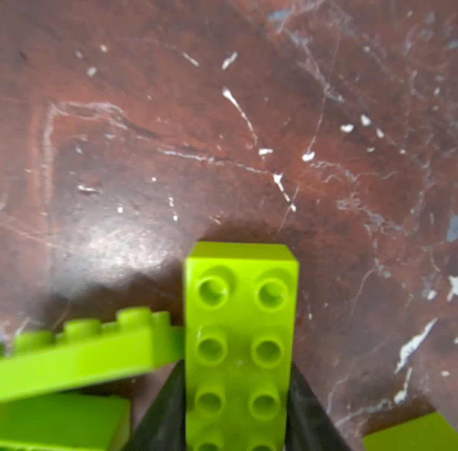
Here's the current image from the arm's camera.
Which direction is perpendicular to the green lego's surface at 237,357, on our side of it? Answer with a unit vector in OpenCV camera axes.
(-0.02, 0.08, -1.00)
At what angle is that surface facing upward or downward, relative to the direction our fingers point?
22° up
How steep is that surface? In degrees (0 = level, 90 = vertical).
5°
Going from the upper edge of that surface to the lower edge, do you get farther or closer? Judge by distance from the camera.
farther
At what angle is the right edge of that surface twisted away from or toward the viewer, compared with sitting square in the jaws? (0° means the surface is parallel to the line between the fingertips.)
1° toward
